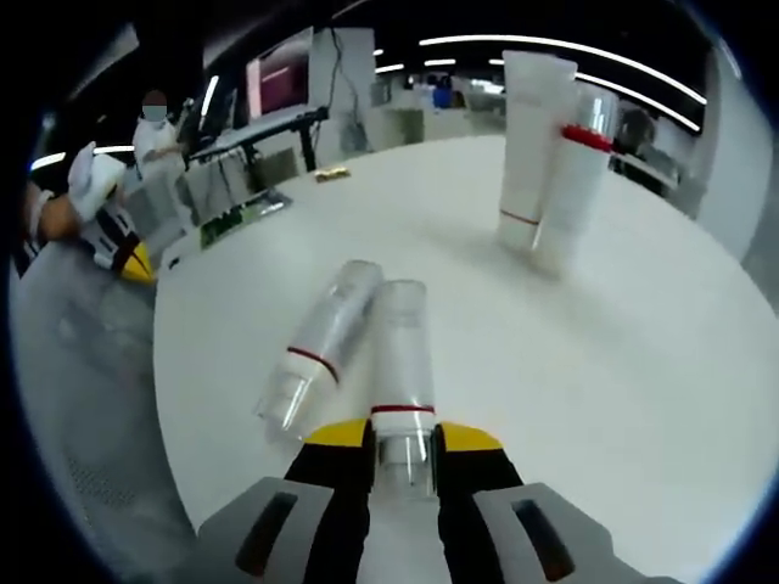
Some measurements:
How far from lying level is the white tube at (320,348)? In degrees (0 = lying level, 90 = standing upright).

2 deg

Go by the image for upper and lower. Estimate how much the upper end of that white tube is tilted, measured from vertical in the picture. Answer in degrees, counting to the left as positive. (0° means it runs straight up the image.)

-29

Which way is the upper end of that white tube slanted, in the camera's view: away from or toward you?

away

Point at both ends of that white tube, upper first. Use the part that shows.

(371,260) and (274,437)

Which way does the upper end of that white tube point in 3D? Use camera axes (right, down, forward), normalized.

x=0.32, y=-0.68, z=0.66

